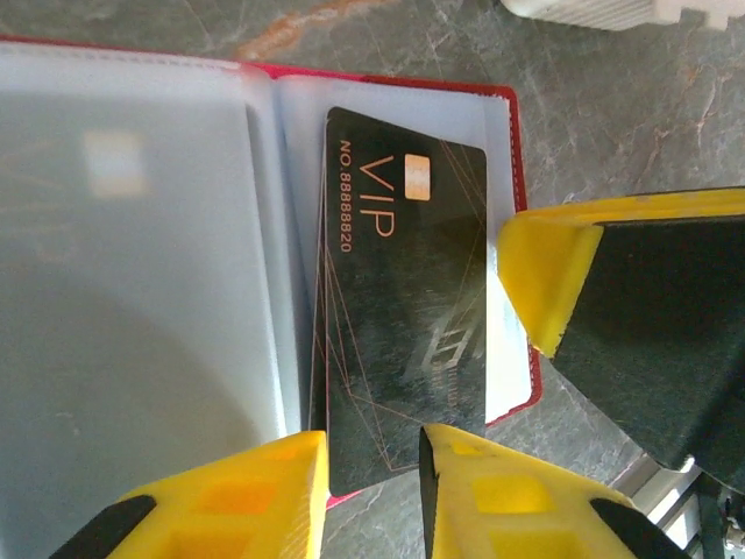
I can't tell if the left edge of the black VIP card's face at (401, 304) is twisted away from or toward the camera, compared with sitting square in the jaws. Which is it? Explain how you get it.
Normal (right, down, forward): x=0.59, y=0.03, z=-0.80
Line between the fingertips: x=1.00, y=-0.02, z=-0.01
Result: toward
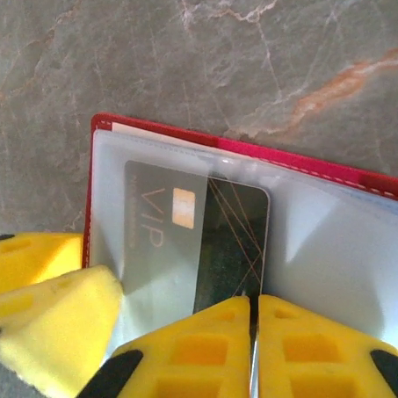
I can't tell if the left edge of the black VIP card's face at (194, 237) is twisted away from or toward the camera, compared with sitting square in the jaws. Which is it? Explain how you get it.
Normal (right, down, forward): x=-0.66, y=0.12, z=-0.74
Line between the fingertips: x=0.99, y=0.00, z=-0.16
Result: away
